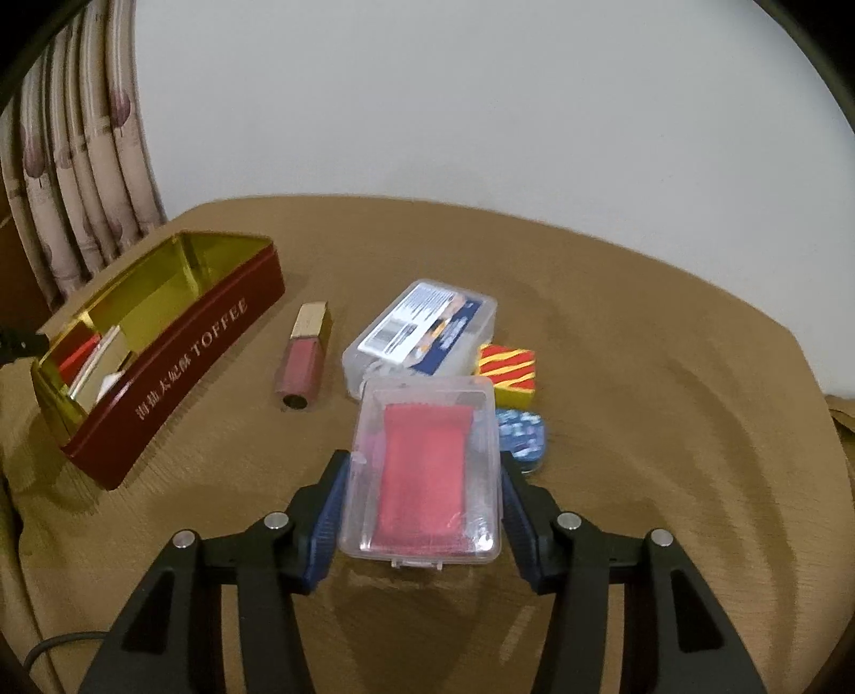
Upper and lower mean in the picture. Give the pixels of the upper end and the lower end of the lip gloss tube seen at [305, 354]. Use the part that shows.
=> [318, 300] and [294, 409]
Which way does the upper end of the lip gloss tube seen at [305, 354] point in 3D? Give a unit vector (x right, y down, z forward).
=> [-0.08, -0.74, 0.67]
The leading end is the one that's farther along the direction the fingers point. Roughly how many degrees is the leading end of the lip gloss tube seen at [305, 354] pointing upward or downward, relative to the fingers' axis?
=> 36° upward
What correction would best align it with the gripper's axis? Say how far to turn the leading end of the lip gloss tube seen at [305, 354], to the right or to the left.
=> turn it 4° to the right
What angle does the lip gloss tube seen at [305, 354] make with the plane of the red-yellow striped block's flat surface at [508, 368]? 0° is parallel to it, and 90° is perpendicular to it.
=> 2°
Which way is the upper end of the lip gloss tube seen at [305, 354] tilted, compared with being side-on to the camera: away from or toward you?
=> away from me
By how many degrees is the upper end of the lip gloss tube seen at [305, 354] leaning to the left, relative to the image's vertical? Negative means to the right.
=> -12
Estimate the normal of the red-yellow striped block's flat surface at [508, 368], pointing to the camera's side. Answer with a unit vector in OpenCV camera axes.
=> [0.01, -0.70, -0.71]
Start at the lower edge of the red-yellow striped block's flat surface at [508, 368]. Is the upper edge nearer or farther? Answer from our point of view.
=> farther
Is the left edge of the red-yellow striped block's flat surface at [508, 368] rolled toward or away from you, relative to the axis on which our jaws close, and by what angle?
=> 1° away from me
